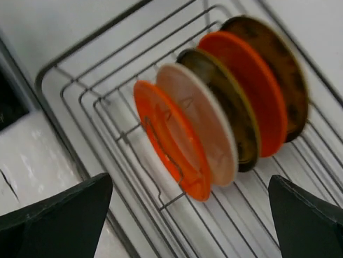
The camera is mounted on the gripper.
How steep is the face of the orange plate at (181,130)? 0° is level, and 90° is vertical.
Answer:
69 degrees.
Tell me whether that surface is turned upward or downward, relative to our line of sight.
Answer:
Down.
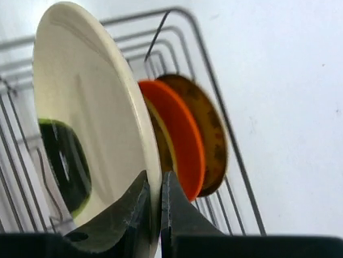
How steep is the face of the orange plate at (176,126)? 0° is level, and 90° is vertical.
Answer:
61 degrees.
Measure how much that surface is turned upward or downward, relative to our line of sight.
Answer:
Down by 12 degrees.
